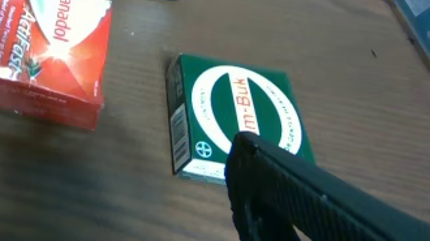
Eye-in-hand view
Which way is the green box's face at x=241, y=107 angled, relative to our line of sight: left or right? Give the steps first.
Normal (right, down, forward): [0.41, -0.45, -0.79]
Result: Right
